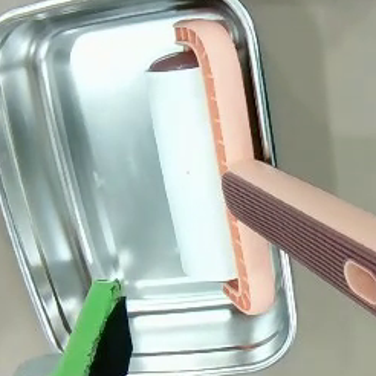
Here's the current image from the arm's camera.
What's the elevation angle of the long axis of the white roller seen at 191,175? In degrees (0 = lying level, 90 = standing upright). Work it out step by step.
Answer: Ends: lower 211,283; upper 173,67
Axis, upper to lower (right, down, forward): [0.17, 0.95, 0.25]
Up: [-0.17, 0.33, -0.93]
Result: 3°
